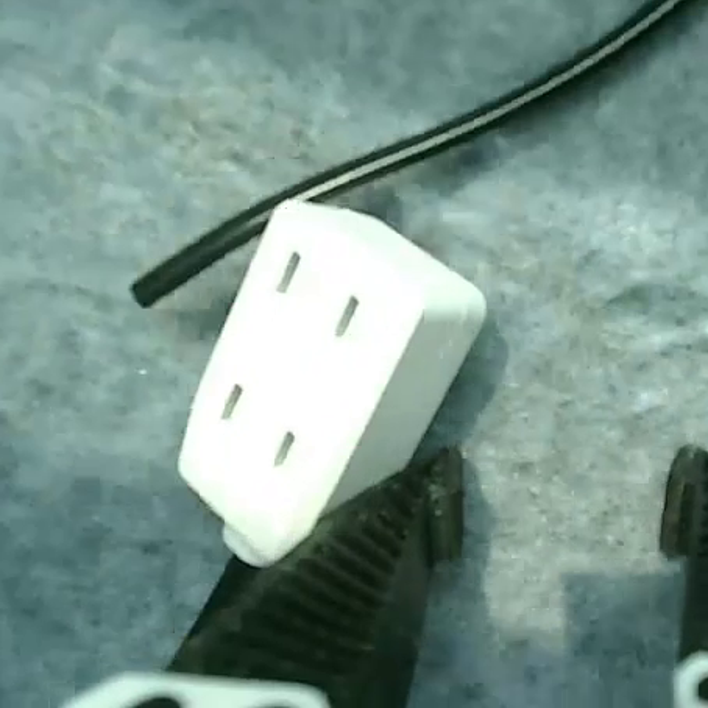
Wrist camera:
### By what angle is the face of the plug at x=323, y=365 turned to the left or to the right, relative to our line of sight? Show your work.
Normal (right, down, forward): [-0.50, 0.16, -0.85]
Result: 33° left.

